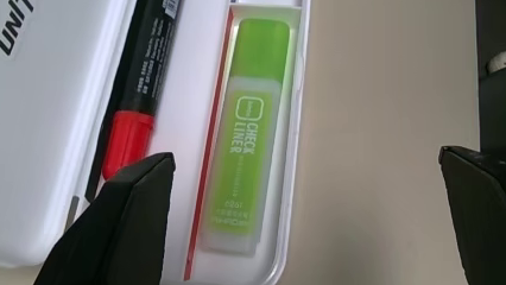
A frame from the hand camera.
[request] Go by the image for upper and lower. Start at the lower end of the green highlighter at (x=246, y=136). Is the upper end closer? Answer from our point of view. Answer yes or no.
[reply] No.
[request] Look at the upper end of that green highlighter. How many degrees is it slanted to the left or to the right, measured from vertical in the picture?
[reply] 10 degrees right.
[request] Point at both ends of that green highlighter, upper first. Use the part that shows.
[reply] (x=266, y=19) and (x=227, y=252)
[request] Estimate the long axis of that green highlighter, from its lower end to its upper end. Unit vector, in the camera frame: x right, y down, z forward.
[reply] x=0.15, y=-0.91, z=0.38
